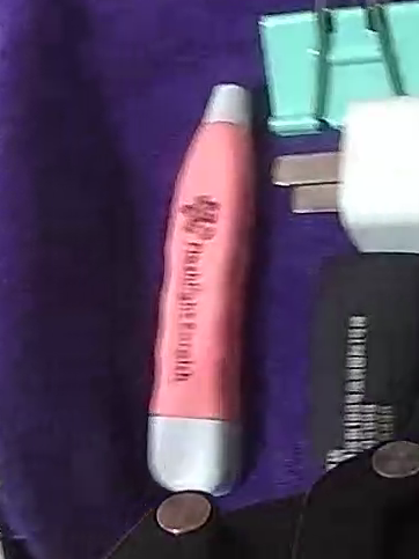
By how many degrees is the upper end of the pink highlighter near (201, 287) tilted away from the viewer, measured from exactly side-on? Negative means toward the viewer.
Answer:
20
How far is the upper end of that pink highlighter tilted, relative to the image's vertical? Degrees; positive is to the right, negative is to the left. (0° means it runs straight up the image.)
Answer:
5
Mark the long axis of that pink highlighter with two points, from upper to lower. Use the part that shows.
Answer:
(228, 83) and (196, 492)
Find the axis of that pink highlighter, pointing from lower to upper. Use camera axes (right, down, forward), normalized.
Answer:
x=0.10, y=-0.94, z=0.32
